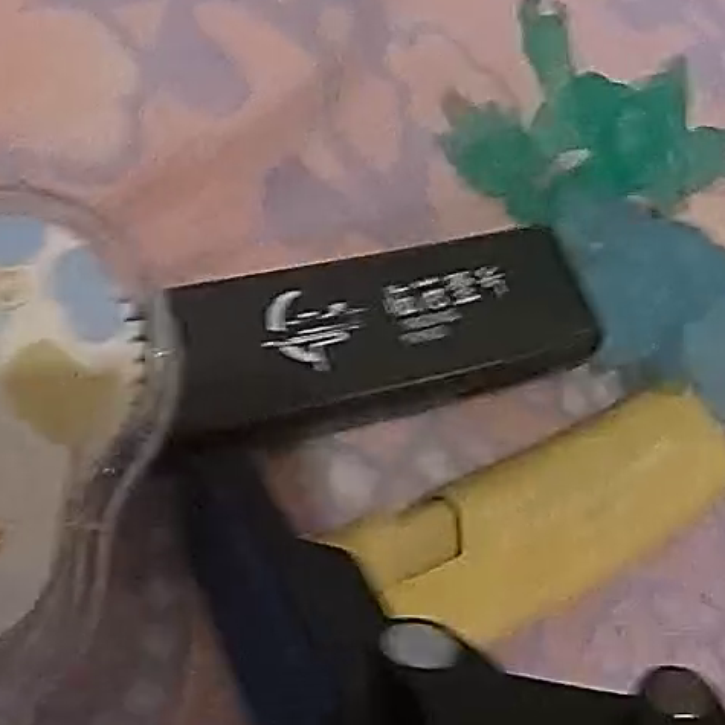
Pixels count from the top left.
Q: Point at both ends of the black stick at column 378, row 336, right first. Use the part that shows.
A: column 590, row 281 and column 162, row 382
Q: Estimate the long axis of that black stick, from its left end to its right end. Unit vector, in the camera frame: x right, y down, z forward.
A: x=0.87, y=-0.19, z=0.46
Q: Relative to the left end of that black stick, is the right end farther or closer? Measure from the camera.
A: farther
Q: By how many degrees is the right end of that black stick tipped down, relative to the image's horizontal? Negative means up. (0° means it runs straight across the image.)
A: -13
